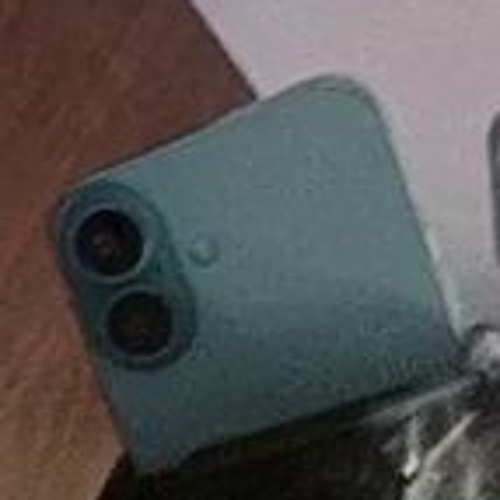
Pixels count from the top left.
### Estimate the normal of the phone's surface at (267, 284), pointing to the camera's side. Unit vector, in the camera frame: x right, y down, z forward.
(-0.11, 0.25, -0.96)

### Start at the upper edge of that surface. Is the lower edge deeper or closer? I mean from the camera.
deeper

